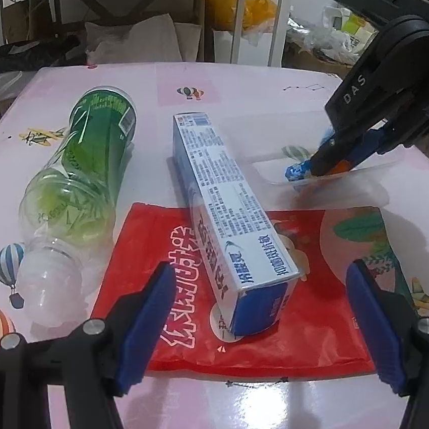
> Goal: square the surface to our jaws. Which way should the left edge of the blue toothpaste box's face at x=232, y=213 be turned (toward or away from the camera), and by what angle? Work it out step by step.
Normal (right, down, forward): [0.01, -0.73, -0.68]
Line between the fingertips: [0.99, 0.01, -0.14]
Result: Turn it 6 degrees away from the camera
